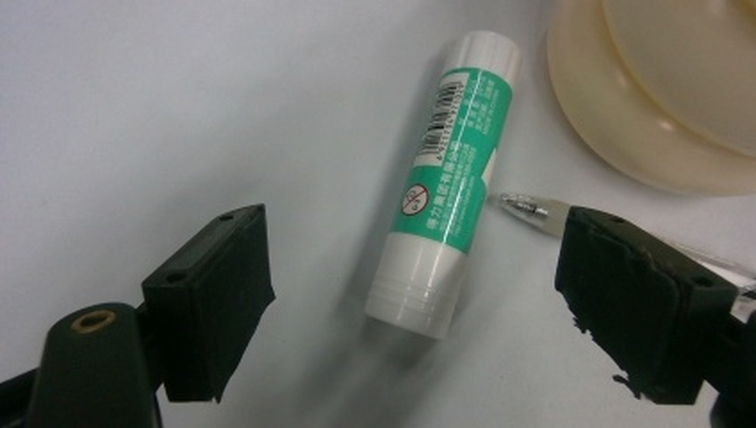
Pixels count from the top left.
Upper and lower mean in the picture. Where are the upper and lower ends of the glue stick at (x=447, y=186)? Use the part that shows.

(x=495, y=33) and (x=403, y=327)

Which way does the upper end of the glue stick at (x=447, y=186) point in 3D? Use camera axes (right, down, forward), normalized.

(0.32, -0.92, 0.20)

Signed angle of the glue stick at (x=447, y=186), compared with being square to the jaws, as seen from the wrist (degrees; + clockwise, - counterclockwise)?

21

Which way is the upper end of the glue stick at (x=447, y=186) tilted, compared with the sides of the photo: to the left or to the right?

to the right

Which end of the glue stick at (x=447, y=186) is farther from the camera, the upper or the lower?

the upper end

